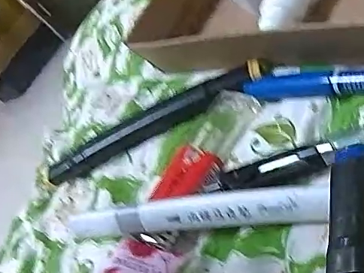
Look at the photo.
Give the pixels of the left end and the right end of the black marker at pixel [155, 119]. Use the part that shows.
[50, 182] and [266, 67]
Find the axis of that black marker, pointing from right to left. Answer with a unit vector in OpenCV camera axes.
[-0.82, 0.38, 0.42]
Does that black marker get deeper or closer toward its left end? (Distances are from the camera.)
Deeper.
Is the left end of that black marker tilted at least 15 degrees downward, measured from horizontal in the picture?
Yes.
